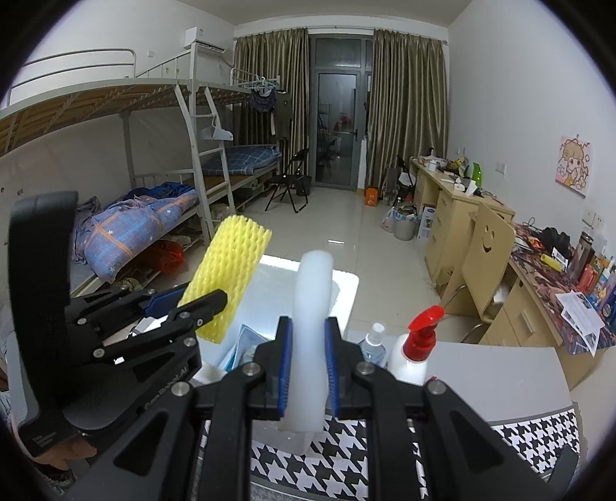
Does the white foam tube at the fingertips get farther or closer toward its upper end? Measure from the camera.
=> farther
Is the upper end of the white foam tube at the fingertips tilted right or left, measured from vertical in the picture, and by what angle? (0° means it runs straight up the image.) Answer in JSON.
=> {"direction": "right", "degrees": 3}
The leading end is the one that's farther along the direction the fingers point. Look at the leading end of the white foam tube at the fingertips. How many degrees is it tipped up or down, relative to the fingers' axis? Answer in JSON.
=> {"direction": "up", "degrees": 43}
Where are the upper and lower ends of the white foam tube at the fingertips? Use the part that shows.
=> (315,250) and (305,432)
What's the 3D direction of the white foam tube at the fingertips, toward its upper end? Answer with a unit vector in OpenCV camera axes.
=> x=0.06, y=-0.81, z=0.58
